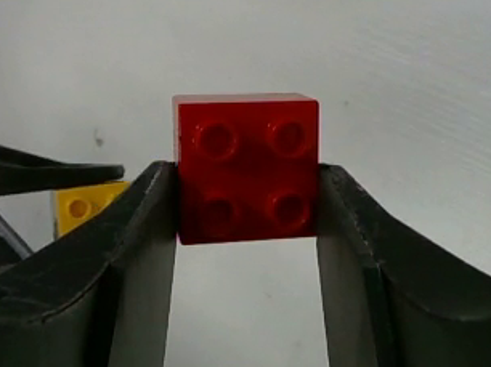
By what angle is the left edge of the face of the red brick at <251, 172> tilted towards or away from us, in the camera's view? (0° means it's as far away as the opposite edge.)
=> 5 deg towards
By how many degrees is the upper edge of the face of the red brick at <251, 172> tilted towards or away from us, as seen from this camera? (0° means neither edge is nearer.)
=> 12 deg towards
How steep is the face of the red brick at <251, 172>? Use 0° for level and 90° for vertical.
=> 47 deg
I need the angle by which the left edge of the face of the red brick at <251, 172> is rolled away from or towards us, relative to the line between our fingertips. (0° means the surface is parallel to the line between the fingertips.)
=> 6 deg towards
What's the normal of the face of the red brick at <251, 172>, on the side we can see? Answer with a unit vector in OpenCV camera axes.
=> x=0.08, y=0.23, z=-0.97
